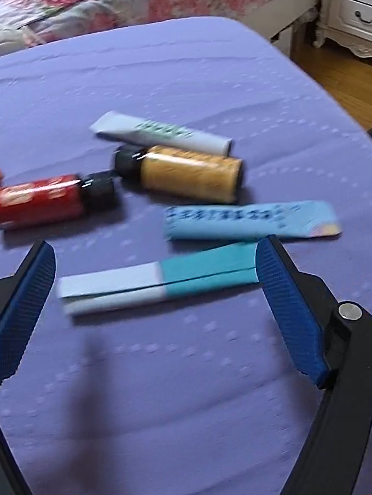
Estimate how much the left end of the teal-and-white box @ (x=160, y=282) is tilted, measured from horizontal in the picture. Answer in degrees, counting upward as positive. -12
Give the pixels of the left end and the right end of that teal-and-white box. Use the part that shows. (x=58, y=299) and (x=260, y=257)
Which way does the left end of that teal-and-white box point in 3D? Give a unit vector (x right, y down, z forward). (-0.96, 0.21, -0.19)
